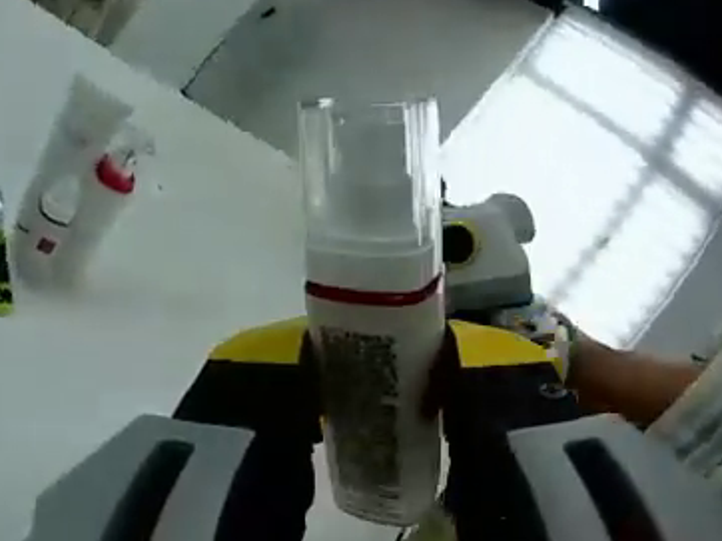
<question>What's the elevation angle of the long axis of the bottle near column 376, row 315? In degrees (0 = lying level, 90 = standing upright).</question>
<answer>47 degrees</answer>
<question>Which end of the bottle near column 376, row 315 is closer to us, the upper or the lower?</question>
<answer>the upper end</answer>
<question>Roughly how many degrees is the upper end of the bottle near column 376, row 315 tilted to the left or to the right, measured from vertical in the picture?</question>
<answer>to the left by 2 degrees</answer>
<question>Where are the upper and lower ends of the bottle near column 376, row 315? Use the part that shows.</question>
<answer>column 368, row 99 and column 384, row 525</answer>
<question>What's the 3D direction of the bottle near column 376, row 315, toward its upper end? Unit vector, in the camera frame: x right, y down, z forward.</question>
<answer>[-0.04, -0.94, -0.34]</answer>
